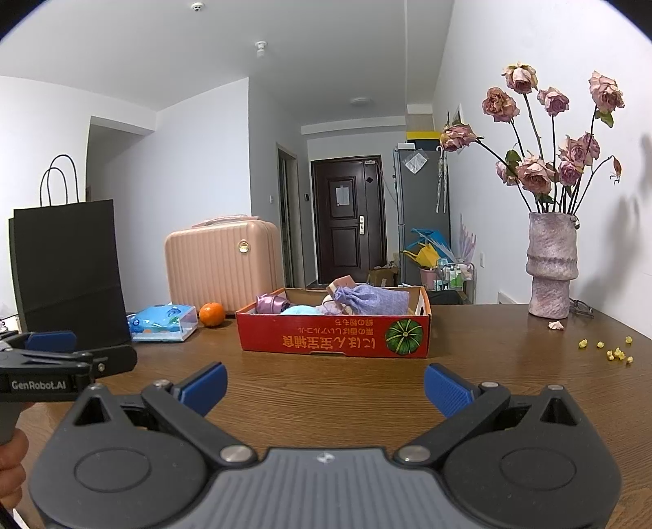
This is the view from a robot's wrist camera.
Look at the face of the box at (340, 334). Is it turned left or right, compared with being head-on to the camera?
Left
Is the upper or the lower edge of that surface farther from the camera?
The lower edge
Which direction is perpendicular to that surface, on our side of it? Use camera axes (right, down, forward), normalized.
x=-0.24, y=0.16, z=-0.96
